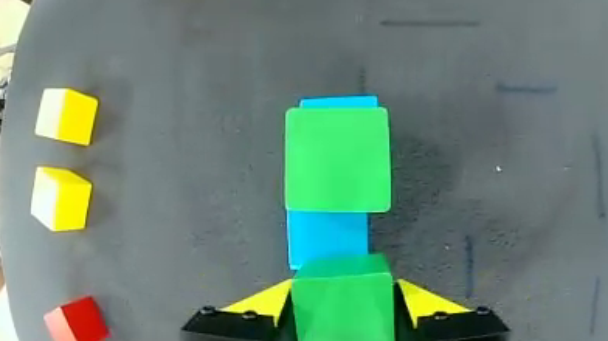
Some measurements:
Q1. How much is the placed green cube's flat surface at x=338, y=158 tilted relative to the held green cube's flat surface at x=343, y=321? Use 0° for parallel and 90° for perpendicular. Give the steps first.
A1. Normal (right, down, forward): (-0.18, -0.05, -0.98)
Other normal: (-0.14, -0.03, -0.99)
Result: 3°

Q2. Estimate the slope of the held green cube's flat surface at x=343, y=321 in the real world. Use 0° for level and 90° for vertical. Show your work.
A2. Normal (right, down, forward): (-0.14, -0.03, -0.99)
Up: (-0.20, -0.07, -0.98)
Result: 4°

